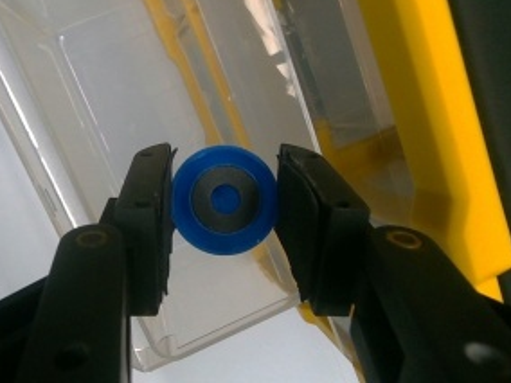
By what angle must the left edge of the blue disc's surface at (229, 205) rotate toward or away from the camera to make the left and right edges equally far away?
Turn it away from the camera by 5°
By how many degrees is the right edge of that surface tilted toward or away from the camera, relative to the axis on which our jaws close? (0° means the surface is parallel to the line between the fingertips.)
0°
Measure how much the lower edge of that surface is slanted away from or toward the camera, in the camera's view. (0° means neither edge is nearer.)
Away by 2°
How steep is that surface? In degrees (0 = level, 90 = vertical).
16°
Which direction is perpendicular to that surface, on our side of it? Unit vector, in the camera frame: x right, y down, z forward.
x=0.16, y=0.00, z=-0.99
